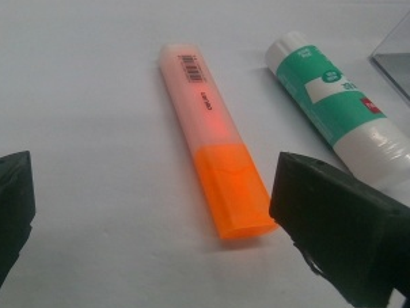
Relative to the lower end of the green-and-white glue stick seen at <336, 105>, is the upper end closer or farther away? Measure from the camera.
Farther away.
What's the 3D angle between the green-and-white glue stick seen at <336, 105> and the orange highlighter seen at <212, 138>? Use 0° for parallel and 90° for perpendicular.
6 degrees.
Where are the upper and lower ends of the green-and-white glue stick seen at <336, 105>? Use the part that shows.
<279, 39> and <401, 181>
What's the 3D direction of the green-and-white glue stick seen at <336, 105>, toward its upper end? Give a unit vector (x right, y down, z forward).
(-0.38, -0.81, 0.44)
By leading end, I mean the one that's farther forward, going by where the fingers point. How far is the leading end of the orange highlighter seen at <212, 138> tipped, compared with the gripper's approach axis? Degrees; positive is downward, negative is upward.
-39
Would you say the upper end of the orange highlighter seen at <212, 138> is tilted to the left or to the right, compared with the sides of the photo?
Left.
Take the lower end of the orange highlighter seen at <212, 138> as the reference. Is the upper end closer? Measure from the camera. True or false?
False.
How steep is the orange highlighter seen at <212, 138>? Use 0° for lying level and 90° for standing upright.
0 degrees.
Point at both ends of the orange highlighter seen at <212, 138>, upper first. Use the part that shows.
<172, 42> and <253, 236>
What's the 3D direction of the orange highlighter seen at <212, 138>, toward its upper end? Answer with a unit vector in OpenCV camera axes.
(-0.30, -0.81, 0.51)
